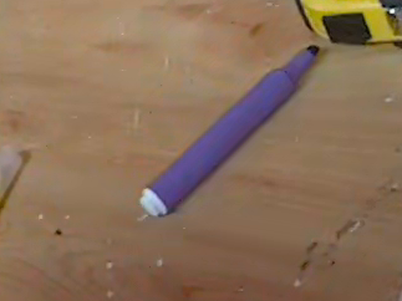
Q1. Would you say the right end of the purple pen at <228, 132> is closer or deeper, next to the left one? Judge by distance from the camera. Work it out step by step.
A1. Ends: right <318, 47>; left <145, 212>
Axis, left to right (right, down, forward): [0.67, -0.65, 0.36]
Result: Deeper

